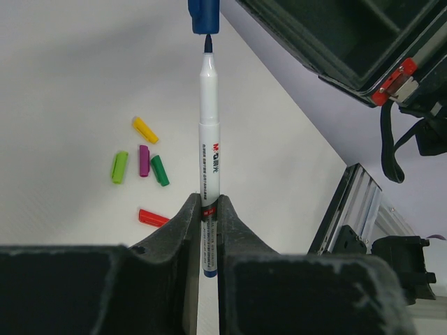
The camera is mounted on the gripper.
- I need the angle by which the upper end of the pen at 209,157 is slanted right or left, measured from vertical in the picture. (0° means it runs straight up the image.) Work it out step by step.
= Ends: upper 210,34; lower 209,277
Result: 0°
